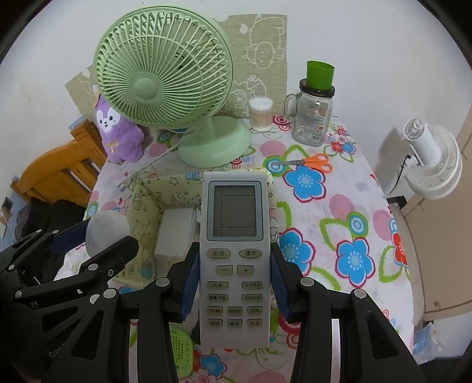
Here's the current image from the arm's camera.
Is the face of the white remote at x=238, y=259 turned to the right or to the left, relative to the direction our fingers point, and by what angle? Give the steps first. Normal (right, down, forward): [-0.01, -0.36, -0.93]
Fingers: [-0.01, -0.20, 0.98]
Result: left by 2°
